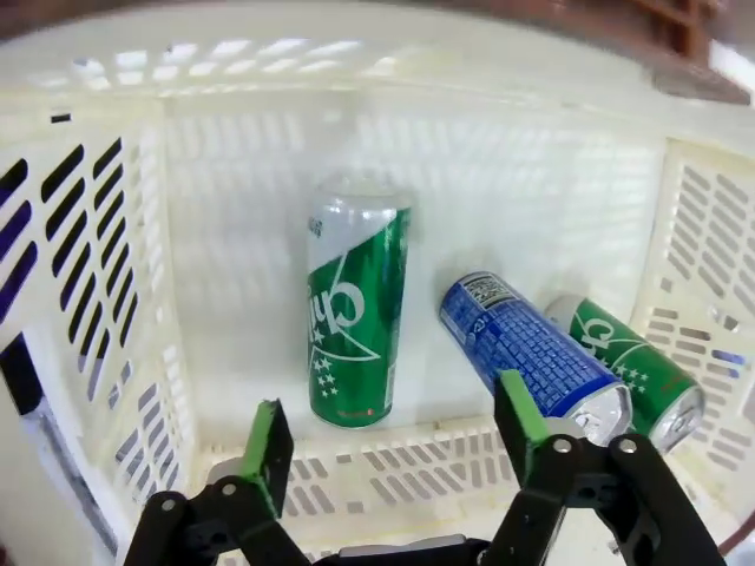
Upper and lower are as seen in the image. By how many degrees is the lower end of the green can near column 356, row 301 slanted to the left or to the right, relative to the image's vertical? 3 degrees left.
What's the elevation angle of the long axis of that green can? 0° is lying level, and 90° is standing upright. 3 degrees.
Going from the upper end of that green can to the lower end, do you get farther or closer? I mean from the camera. Farther.
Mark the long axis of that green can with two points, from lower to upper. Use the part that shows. column 351, row 427 and column 363, row 176
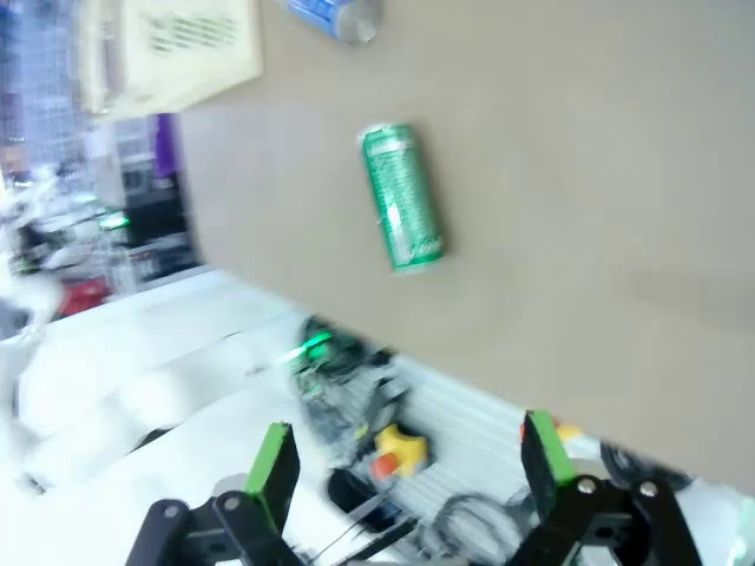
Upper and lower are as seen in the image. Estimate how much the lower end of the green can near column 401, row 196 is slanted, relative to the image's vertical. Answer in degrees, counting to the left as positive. -16
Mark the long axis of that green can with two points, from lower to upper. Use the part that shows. column 421, row 268 and column 380, row 124
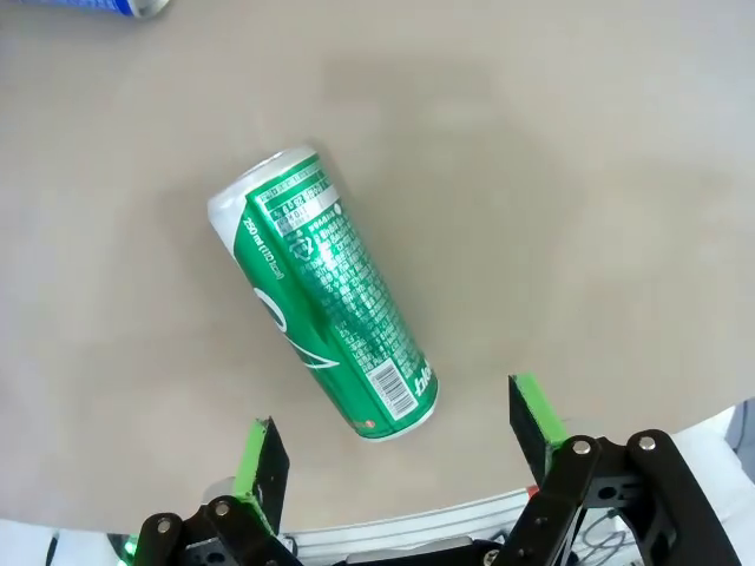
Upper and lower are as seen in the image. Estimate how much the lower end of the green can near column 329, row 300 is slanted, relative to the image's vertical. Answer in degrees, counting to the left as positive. -31
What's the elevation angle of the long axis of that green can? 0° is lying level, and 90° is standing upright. 3 degrees.
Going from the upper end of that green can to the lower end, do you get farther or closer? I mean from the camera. Farther.
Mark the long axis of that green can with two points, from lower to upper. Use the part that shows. column 410, row 430 and column 251, row 168
